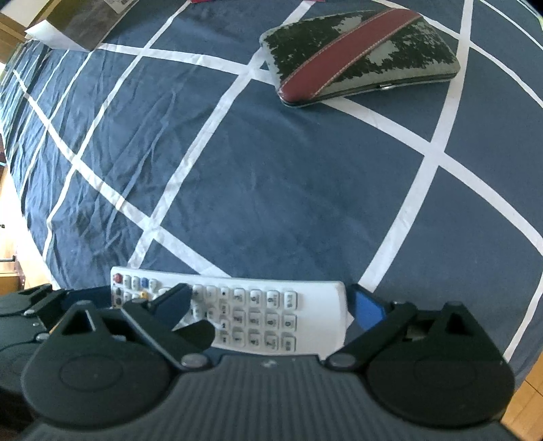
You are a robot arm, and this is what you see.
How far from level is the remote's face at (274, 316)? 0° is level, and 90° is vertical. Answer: 1°
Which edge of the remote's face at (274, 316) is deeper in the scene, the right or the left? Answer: the left edge
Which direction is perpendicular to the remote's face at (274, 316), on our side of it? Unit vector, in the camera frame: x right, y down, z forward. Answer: x=-0.23, y=-0.10, z=-0.97
